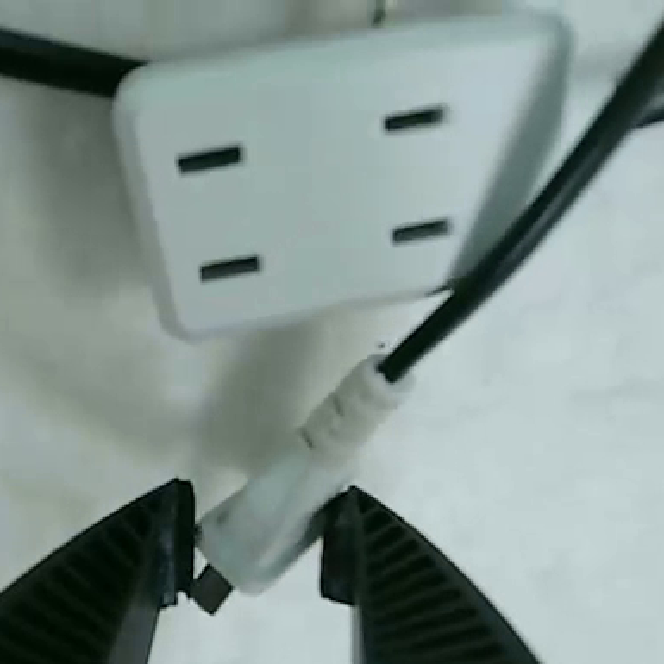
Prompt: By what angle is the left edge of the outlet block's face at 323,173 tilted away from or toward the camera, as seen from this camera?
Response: 6° toward the camera

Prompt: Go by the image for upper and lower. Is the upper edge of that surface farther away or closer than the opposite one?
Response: closer

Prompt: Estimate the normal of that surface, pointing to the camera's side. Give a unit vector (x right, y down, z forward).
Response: [0.11, 0.41, -0.91]

